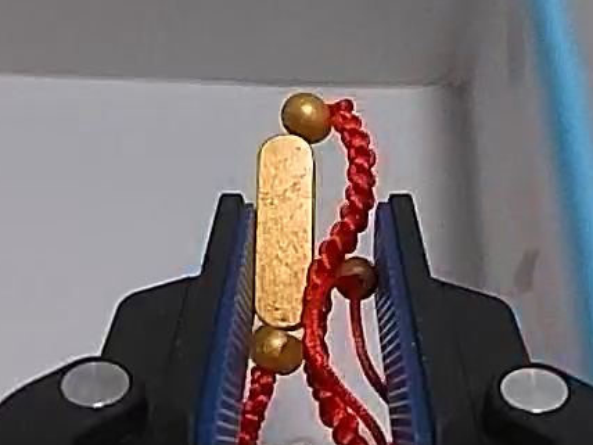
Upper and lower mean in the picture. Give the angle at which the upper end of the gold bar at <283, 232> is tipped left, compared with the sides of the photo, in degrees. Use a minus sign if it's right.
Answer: -5
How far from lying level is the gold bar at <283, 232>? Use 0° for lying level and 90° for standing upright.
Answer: 8°
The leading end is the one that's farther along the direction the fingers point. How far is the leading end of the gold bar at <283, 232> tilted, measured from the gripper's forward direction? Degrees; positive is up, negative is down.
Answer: 41
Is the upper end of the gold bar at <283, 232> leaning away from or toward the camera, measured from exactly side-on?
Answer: away
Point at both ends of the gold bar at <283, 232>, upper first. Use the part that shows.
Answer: <291, 135> and <275, 328>
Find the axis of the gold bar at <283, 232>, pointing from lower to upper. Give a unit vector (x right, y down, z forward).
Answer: x=0.07, y=-0.94, z=0.34
